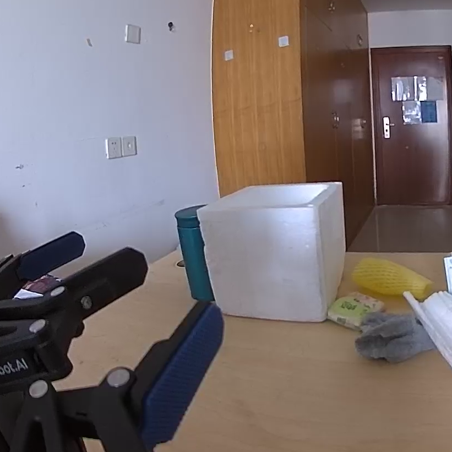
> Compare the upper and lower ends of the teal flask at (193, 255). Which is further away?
lower
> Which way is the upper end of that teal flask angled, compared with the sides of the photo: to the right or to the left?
left
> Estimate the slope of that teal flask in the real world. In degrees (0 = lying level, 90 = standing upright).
90°
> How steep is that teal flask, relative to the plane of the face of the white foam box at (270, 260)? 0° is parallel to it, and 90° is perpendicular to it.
1°
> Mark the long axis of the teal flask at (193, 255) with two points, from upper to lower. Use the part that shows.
(185, 207) and (204, 303)
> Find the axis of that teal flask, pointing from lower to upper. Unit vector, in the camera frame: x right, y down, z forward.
[-0.14, -0.96, -0.22]
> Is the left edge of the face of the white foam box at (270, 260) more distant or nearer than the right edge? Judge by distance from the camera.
more distant
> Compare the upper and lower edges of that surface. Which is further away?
lower
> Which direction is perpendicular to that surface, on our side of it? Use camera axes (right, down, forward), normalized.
[-0.49, 0.28, -0.83]
